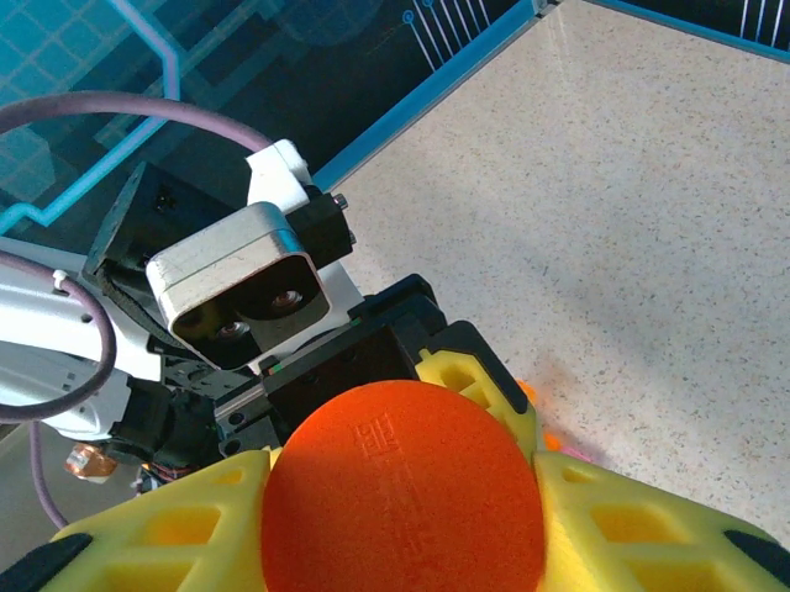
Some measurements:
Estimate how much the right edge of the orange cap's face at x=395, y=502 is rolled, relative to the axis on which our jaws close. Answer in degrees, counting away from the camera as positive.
-2
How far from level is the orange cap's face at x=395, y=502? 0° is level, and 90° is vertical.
24°
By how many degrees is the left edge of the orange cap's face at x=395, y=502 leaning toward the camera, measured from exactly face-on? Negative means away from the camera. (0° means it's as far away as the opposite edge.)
-3
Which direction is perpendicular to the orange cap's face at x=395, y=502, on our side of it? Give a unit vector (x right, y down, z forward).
x=-0.05, y=-0.51, z=-0.86
